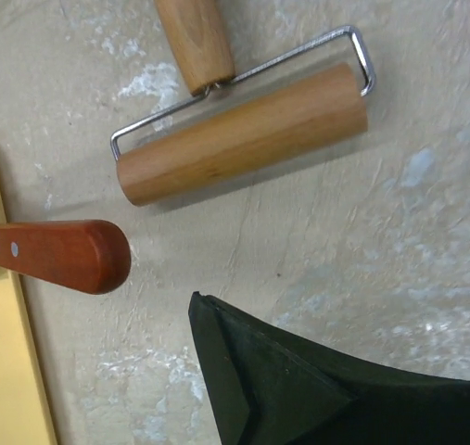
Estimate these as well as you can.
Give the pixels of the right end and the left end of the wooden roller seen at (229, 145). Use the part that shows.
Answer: (361, 95) and (121, 185)
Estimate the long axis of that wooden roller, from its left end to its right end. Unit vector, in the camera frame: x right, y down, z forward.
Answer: [0.94, -0.27, -0.20]
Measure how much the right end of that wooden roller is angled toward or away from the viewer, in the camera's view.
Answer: 10 degrees toward.
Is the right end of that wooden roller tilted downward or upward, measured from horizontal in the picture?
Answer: Up.
